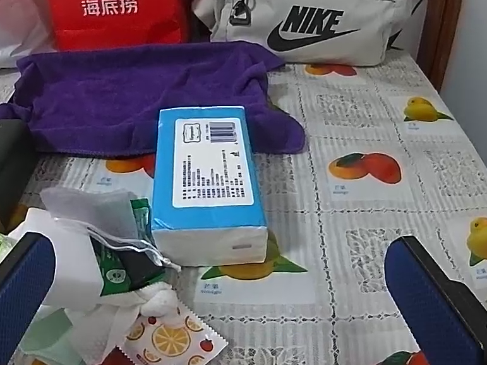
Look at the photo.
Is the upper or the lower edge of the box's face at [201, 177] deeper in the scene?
The upper edge.
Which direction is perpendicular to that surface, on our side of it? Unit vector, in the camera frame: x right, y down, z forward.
x=0.04, y=-0.69, z=-0.73
